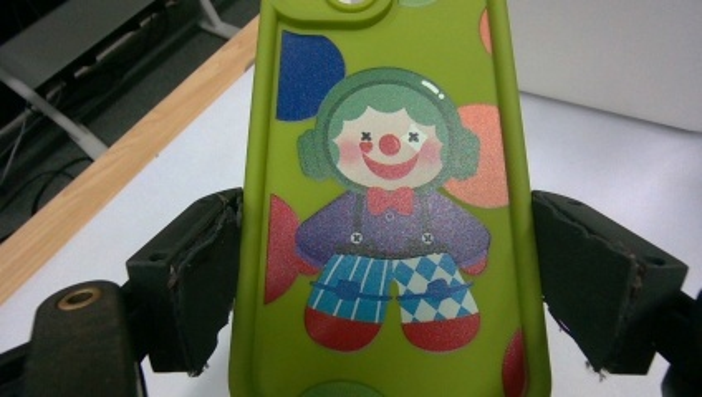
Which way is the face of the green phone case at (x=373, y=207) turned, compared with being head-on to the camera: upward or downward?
up

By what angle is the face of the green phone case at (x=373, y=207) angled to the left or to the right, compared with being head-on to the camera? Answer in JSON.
{"direction": "right", "degrees": 3}

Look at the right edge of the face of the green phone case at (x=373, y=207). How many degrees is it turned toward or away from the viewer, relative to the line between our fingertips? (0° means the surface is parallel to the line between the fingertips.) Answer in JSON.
{"direction": "none", "degrees": 0}

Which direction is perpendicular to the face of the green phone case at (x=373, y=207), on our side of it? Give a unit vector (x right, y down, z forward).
(0.00, -0.24, -0.97)

